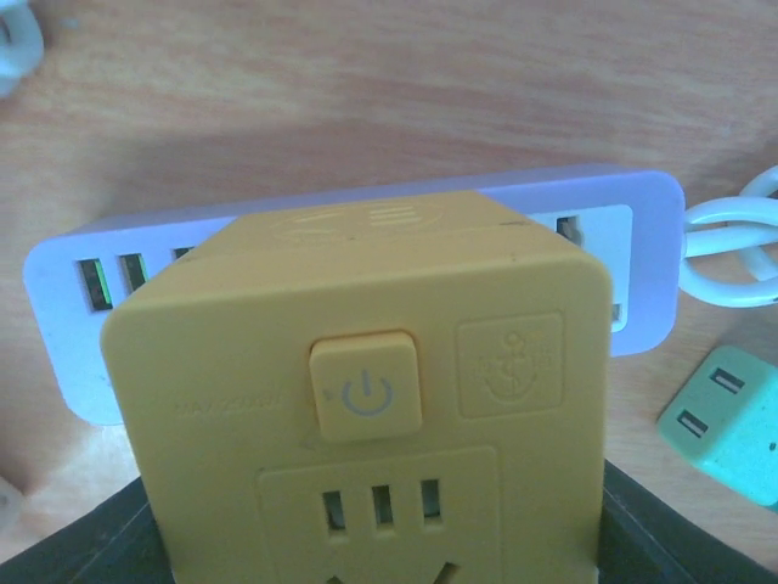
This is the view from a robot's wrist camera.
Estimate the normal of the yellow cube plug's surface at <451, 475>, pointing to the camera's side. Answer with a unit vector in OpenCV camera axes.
x=0.07, y=0.31, z=-0.95
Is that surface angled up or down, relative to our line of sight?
down
